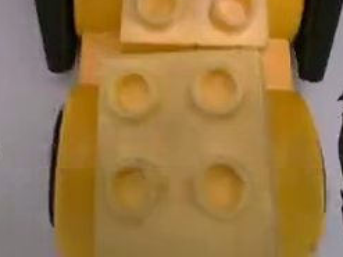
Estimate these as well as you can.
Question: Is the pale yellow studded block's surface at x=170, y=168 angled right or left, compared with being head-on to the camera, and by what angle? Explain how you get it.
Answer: Normal (right, down, forward): [0.03, -0.01, -1.00]
Result: right by 2 degrees

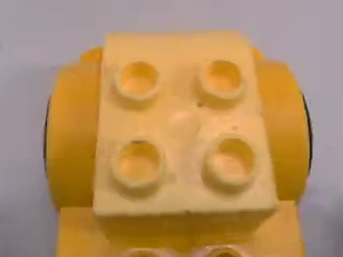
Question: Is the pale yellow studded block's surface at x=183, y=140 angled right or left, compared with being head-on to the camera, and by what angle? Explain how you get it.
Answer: Normal (right, down, forward): [0.03, -0.35, -0.94]
Result: right by 3 degrees

